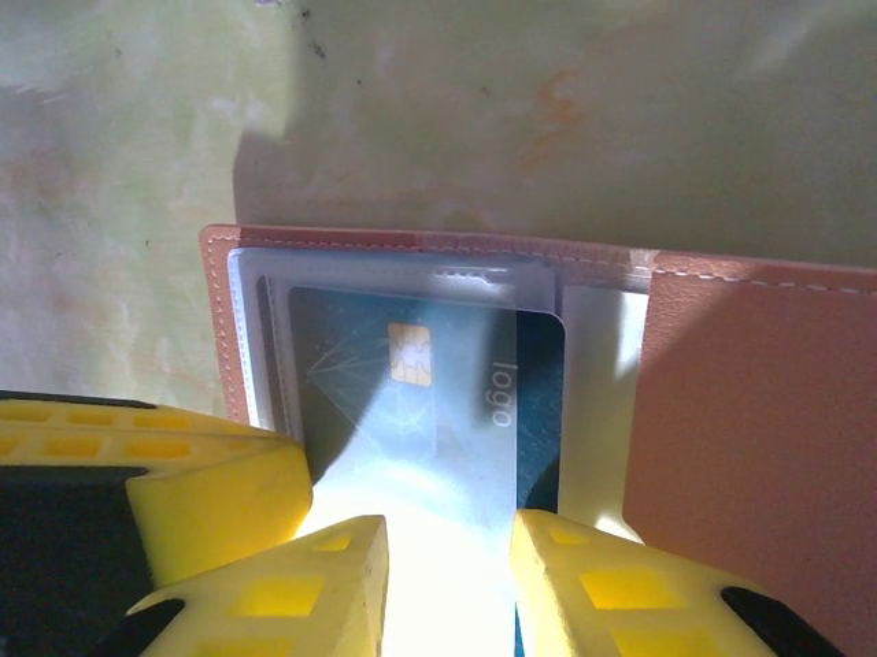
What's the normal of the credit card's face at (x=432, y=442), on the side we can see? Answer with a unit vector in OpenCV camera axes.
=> (-0.51, 0.25, -0.82)
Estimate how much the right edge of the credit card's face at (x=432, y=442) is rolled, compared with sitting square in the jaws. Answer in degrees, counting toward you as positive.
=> 30
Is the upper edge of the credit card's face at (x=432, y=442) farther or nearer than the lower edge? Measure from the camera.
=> Nearer
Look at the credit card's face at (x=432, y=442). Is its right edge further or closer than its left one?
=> Closer
